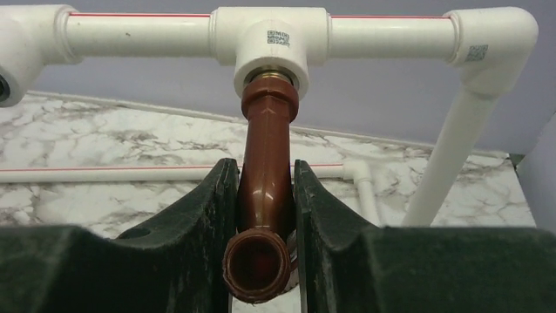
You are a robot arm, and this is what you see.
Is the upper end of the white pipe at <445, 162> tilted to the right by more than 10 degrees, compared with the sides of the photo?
yes
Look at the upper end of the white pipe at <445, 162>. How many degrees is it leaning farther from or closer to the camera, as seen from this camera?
closer to the camera by 45 degrees
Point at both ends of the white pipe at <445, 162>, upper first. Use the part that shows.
<479, 92> and <412, 230>
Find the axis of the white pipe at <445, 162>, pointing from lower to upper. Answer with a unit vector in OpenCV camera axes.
x=-0.01, y=-0.67, z=-0.74
